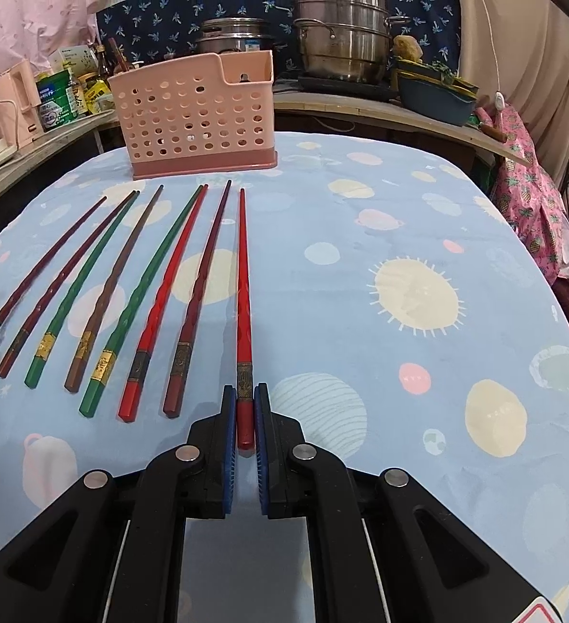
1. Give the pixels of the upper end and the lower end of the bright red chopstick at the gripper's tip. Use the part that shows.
(242, 188) and (246, 452)
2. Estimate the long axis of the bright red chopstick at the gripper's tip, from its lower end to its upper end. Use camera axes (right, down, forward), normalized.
x=-0.10, y=-0.71, z=0.70
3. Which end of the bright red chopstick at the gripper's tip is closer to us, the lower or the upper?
lower
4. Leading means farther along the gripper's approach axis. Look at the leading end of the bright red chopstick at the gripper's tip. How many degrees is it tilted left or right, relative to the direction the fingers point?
left by 1°
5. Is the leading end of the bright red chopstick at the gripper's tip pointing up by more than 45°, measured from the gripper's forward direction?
no
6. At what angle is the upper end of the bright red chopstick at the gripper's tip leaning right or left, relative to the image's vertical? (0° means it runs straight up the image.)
left by 1°
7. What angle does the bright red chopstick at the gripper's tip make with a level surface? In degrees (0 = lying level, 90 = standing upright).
4°
